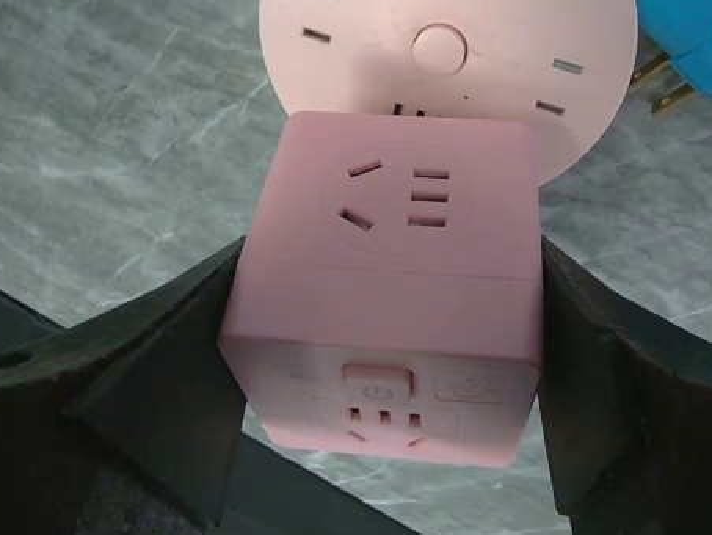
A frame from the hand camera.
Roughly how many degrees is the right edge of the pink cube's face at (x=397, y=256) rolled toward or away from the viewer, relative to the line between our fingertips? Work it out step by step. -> Normal (right, down, forward): [-0.11, -0.53, -0.84]
Line between the fingertips: [0.99, 0.01, -0.11]
Result: toward the viewer by 2°
